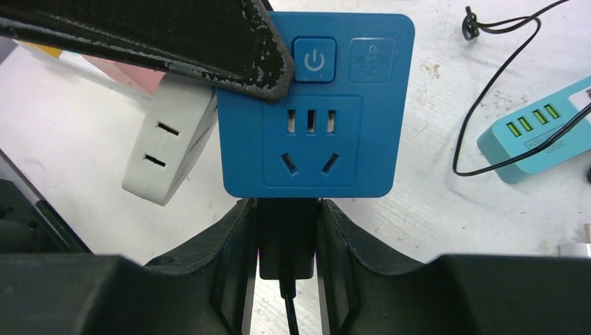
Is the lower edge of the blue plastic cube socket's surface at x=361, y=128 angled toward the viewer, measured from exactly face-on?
No.
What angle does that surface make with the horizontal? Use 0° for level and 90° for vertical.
37°.
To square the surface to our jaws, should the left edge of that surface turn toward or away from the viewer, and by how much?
Turn it 2° away from the viewer.
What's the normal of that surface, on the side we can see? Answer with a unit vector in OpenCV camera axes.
(0.05, 0.30, -0.95)
